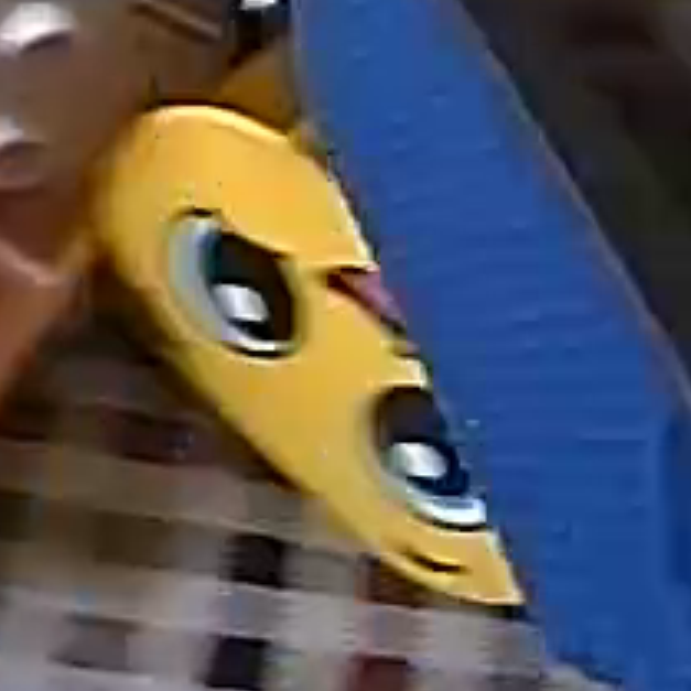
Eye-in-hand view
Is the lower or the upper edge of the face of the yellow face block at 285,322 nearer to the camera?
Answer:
the upper edge
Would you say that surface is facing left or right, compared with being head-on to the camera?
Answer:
left
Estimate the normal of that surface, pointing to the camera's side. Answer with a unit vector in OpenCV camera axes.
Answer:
x=-0.62, y=0.52, z=-0.59
